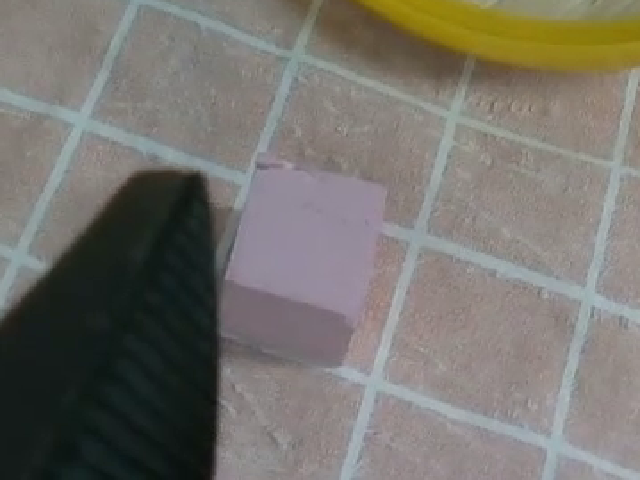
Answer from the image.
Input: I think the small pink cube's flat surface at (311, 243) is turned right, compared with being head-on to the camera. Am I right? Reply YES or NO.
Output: YES
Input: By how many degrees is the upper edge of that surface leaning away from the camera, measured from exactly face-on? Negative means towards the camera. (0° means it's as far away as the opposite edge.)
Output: 24
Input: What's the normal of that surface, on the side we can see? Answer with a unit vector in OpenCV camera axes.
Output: [0.13, -0.41, -0.90]
